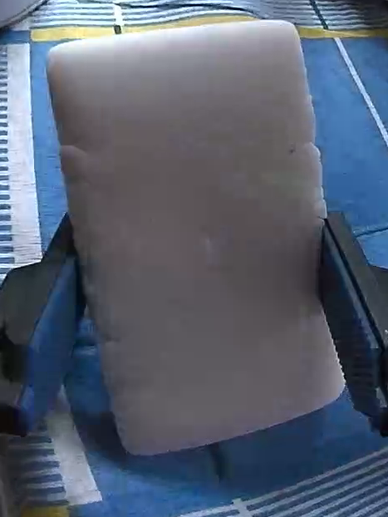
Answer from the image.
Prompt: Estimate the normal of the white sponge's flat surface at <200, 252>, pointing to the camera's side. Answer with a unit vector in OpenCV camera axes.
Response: [0.19, 0.22, -0.96]

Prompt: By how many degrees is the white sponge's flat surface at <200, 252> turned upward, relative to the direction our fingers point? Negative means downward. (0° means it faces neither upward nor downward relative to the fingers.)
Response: 22

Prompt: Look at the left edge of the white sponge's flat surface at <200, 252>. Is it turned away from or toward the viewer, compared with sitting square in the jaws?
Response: toward the viewer

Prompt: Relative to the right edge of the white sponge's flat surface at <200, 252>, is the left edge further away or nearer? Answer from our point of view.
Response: nearer

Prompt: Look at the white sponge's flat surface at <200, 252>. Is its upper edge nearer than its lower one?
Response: yes

